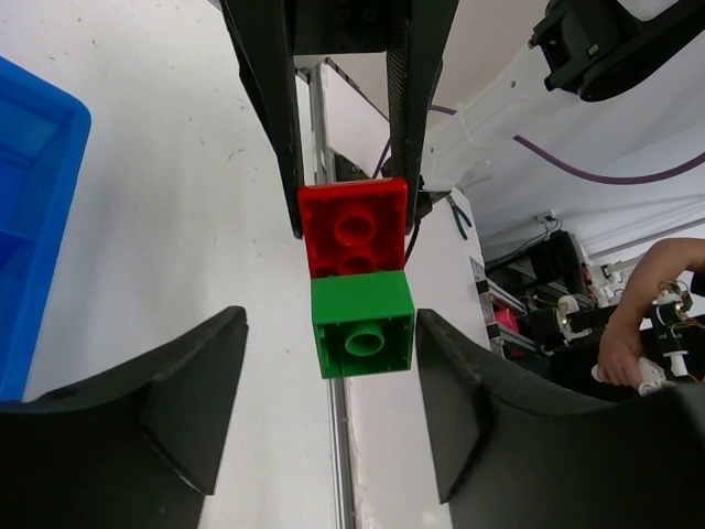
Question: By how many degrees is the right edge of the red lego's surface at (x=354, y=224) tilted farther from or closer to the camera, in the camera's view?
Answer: Farther by 7°.

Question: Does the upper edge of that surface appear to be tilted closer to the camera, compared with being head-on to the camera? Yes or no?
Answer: Yes.

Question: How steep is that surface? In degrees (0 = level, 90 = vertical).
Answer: 74°.

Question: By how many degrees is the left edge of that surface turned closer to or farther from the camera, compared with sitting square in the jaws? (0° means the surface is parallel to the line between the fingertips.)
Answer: Closer by 5°.

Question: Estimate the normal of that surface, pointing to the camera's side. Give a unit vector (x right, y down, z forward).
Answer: [0.09, 0.62, -0.78]

